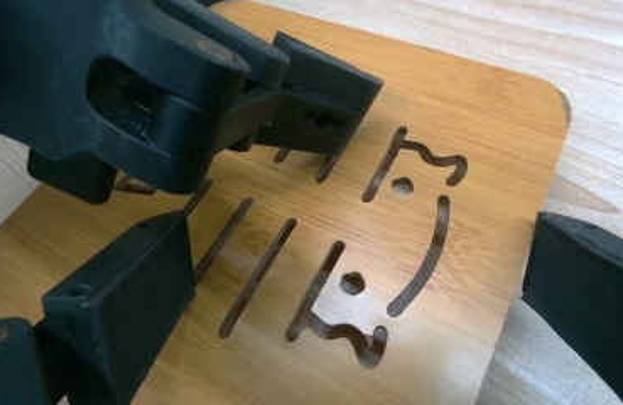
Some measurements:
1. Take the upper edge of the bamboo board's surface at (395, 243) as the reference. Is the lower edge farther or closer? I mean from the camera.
closer
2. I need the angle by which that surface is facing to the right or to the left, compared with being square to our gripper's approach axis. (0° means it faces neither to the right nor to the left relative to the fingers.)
left by 12 degrees
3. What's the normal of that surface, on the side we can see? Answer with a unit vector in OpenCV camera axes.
x=-0.18, y=-0.41, z=-0.89
